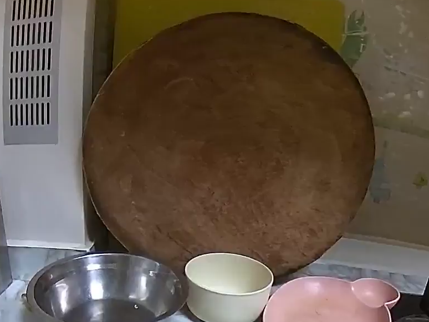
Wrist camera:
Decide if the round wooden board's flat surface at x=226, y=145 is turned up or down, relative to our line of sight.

down

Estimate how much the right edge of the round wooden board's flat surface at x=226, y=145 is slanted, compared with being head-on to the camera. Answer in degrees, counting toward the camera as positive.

-8

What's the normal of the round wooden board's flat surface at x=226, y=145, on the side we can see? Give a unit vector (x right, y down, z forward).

x=0.10, y=0.25, z=-0.96

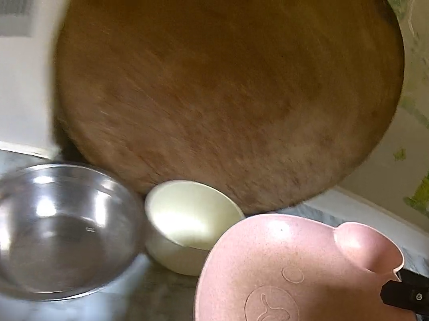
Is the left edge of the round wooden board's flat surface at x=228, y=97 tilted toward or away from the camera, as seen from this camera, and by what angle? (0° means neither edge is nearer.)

toward by 7°

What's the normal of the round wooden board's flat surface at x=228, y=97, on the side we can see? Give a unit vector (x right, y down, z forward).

x=0.07, y=0.56, z=-0.83

